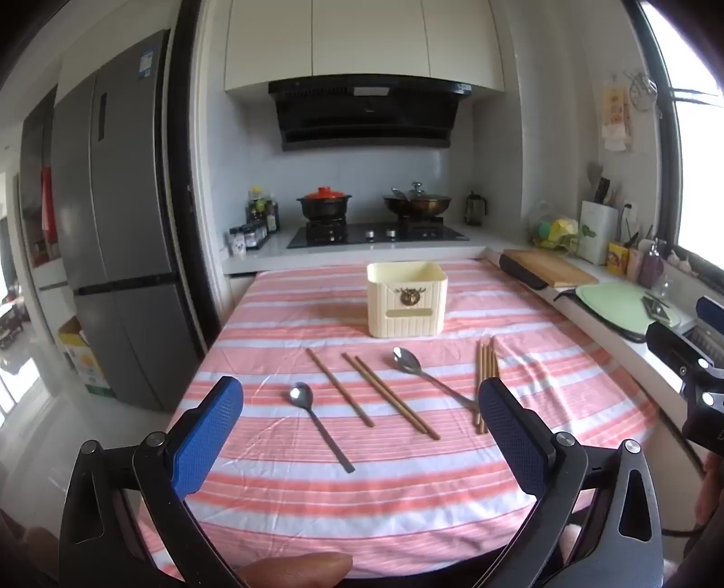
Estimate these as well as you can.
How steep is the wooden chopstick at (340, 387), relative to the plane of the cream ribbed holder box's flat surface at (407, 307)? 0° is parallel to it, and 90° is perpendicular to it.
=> 58°
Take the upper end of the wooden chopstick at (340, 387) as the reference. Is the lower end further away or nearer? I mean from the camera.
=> Nearer
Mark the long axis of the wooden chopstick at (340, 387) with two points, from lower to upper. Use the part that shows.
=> (373, 426) and (307, 348)
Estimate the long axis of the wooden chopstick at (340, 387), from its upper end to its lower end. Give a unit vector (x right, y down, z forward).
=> [0.54, 0.34, -0.77]
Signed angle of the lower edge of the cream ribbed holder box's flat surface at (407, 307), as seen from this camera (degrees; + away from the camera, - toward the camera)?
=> 27
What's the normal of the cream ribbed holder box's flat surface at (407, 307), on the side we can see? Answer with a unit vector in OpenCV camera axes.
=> [0.01, 0.41, -0.91]
